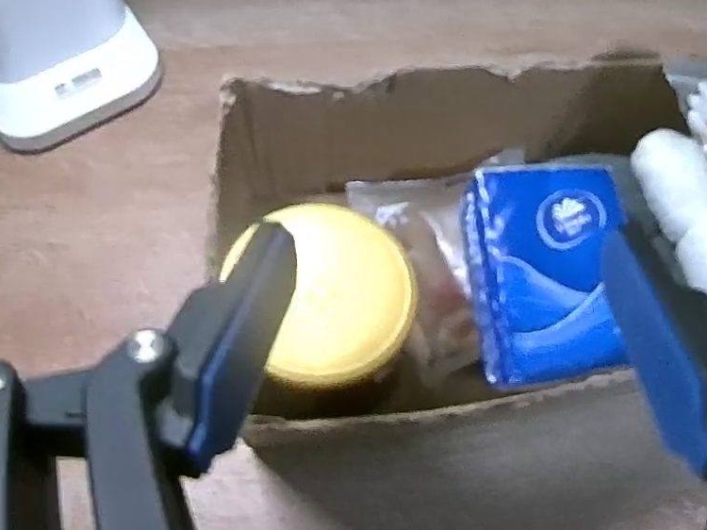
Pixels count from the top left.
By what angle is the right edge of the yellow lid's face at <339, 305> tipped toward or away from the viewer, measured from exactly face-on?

0°

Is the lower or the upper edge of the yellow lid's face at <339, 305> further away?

The upper edge

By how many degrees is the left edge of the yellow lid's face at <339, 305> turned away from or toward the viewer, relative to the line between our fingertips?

8° toward the viewer

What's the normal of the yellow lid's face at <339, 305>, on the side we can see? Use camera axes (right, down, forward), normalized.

[0.02, -0.43, -0.90]

